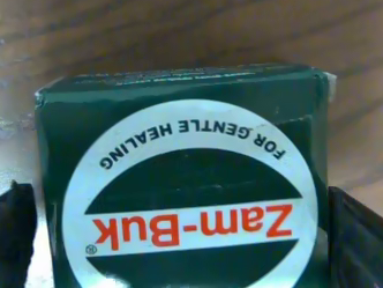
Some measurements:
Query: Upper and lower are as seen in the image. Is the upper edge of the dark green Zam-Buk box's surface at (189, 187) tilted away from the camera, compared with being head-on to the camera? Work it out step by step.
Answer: Normal (right, down, forward): x=0.09, y=0.27, z=-0.96
Result: Nope
